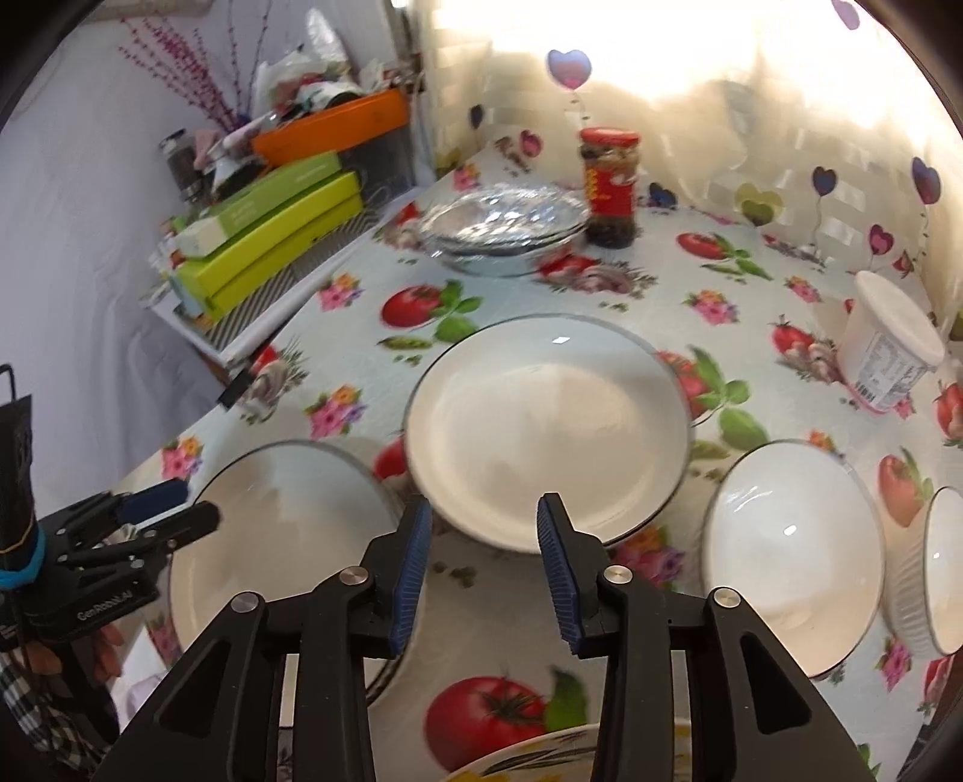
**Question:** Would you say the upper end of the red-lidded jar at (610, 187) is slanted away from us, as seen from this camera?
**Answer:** No

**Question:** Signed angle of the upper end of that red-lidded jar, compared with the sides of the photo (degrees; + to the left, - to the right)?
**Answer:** 5

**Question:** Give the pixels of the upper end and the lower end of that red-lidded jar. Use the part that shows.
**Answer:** (604, 127) and (614, 248)

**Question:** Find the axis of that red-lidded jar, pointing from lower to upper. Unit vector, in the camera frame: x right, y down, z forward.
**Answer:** [-0.23, -0.66, -0.72]

